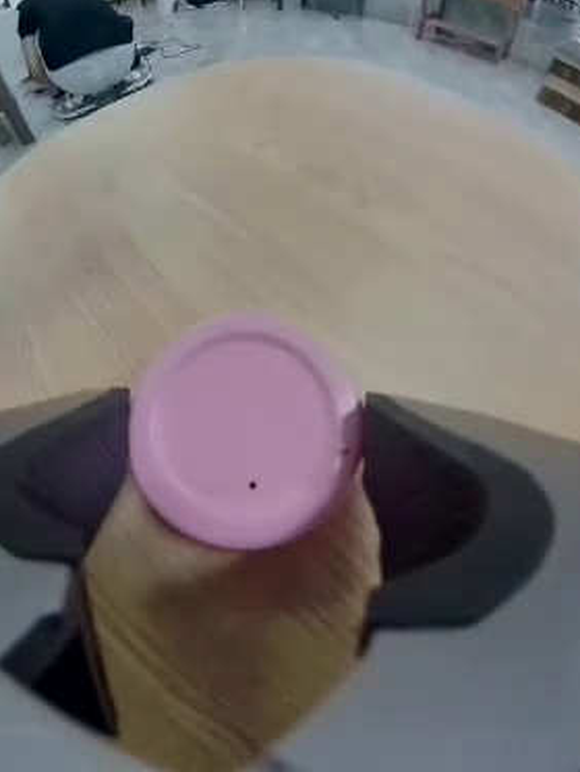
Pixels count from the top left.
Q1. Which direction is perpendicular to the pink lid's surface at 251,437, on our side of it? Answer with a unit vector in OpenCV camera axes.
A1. x=0.04, y=-0.27, z=-0.96

